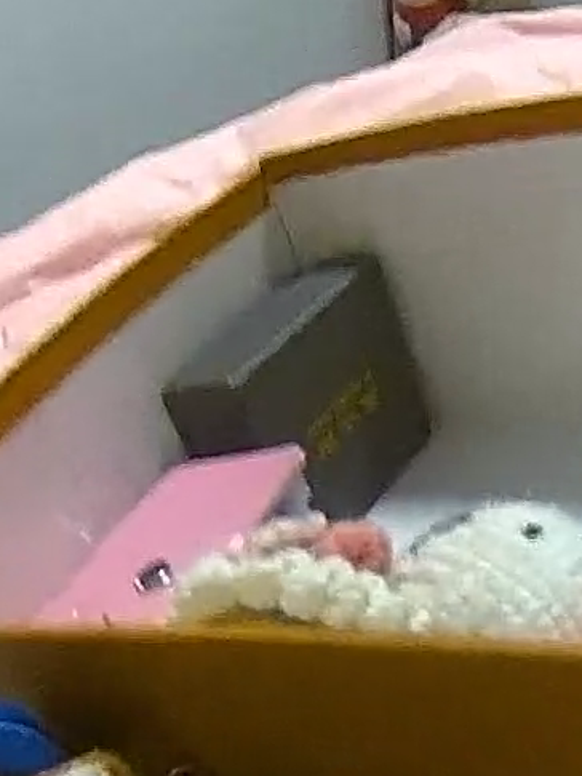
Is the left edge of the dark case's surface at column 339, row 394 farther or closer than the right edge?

closer

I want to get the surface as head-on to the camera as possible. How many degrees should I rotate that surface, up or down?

turn it down by 1°

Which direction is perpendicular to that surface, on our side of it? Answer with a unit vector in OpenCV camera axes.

x=0.74, y=-0.02, z=-0.67

